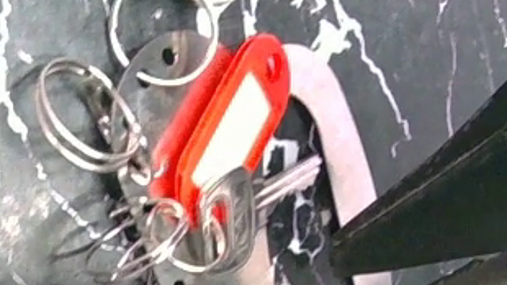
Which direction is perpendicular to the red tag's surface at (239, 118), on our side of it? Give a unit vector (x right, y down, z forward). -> [0.79, 0.07, -0.61]
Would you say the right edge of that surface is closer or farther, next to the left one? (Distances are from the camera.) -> farther
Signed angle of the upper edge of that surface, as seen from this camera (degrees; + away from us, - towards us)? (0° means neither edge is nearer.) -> -4
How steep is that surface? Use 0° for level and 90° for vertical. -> 7 degrees
